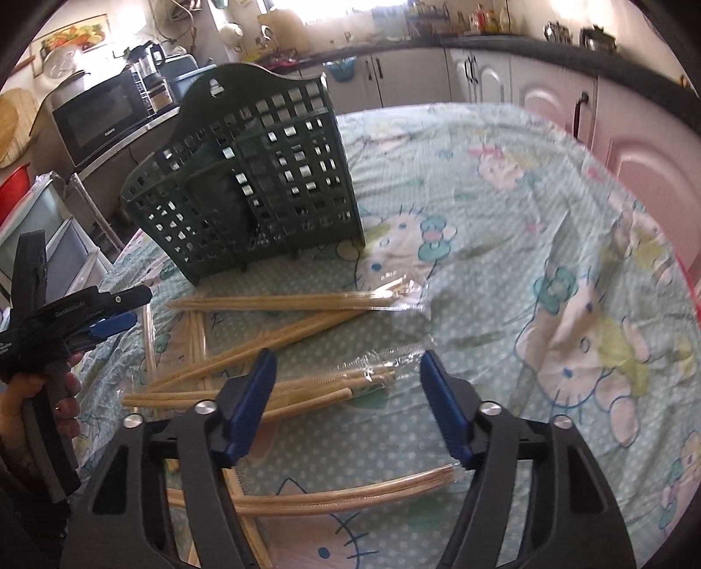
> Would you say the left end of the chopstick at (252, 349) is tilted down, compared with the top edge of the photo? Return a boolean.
True
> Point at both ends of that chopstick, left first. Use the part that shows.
(144, 388) and (361, 305)
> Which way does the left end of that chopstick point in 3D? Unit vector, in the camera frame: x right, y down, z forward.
x=-0.92, y=0.37, z=-0.12
